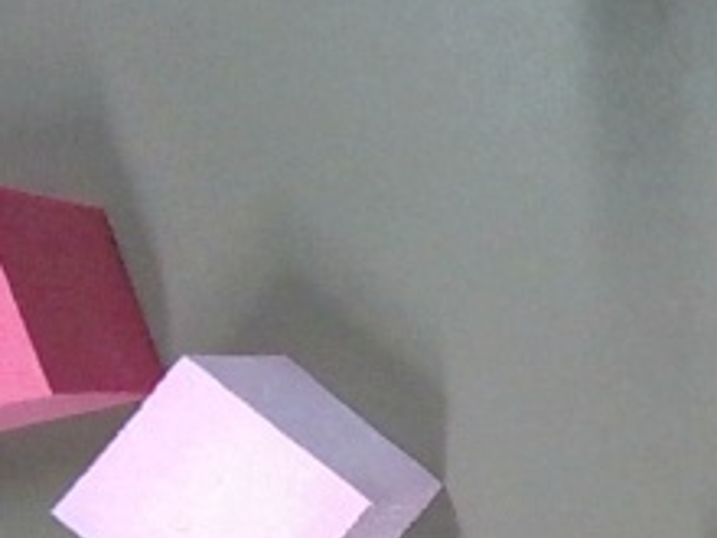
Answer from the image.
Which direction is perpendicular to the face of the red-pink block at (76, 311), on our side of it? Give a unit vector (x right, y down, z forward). x=0.90, y=-0.28, z=-0.33
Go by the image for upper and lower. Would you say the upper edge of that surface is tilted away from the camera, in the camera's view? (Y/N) Y
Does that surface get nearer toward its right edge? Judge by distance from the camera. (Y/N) N
